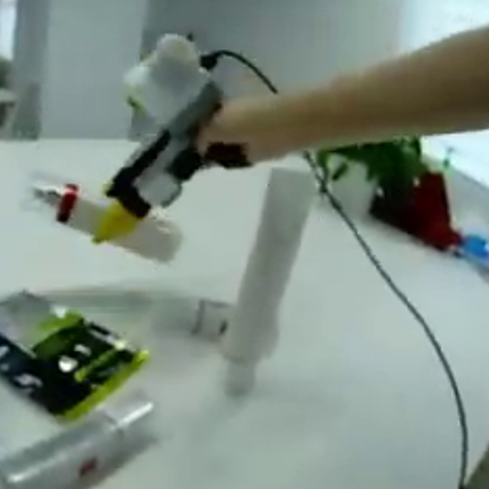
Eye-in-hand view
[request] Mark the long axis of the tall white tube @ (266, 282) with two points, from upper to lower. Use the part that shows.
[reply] (295, 170) and (228, 393)
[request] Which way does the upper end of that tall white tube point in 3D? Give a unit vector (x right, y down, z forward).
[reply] x=0.25, y=-0.92, z=-0.31
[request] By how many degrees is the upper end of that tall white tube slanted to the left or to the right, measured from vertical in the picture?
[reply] right by 17 degrees
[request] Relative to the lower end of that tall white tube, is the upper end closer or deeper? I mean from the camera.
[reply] closer
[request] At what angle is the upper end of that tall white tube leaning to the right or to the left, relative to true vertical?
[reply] left by 1 degree
